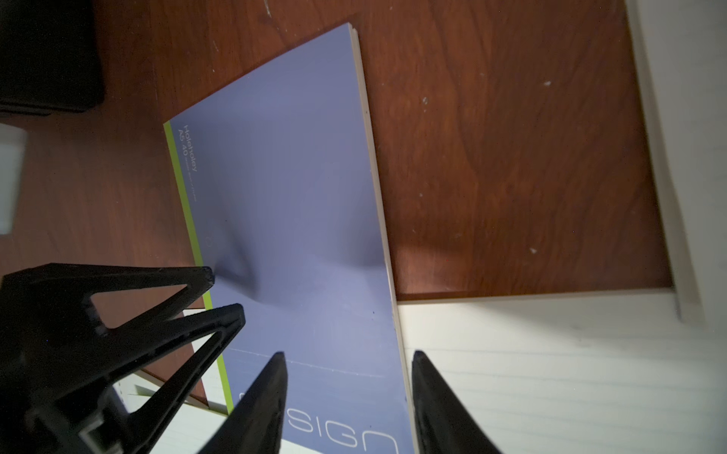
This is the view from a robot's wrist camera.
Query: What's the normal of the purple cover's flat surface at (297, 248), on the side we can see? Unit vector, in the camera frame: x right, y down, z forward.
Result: (-0.37, 0.18, -0.91)
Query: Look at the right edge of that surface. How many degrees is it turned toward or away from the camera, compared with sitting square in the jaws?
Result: toward by 23 degrees
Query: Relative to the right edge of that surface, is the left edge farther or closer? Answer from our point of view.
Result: farther
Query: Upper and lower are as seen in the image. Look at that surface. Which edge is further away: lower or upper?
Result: lower
